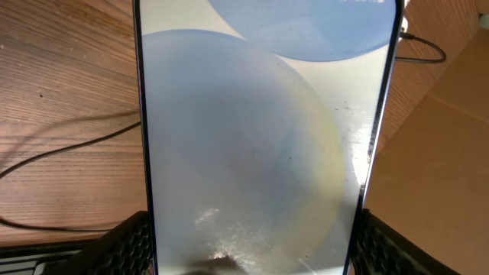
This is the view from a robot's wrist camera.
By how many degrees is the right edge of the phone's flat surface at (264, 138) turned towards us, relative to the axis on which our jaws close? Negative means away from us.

-2

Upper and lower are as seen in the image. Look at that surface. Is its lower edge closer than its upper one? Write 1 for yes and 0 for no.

0

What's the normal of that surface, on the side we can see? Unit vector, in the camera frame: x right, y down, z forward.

[0.03, 0.30, -0.95]

